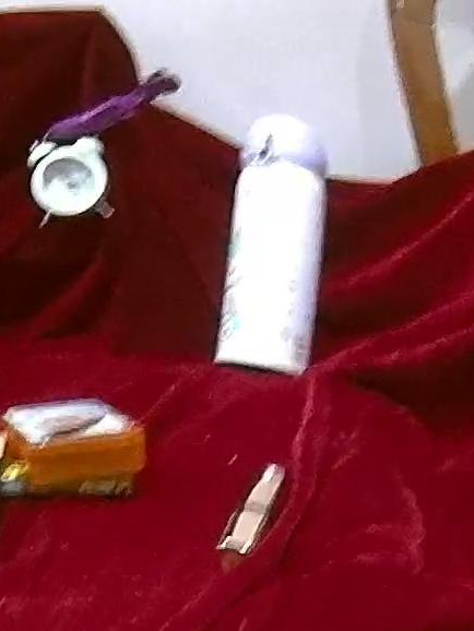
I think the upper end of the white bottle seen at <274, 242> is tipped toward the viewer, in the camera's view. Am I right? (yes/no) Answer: no
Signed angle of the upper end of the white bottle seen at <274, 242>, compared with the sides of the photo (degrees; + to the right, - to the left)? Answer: 5
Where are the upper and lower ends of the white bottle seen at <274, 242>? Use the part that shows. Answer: <281, 115> and <261, 370>
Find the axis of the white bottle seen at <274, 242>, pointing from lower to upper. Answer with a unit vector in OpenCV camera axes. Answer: x=0.13, y=-0.97, z=0.20
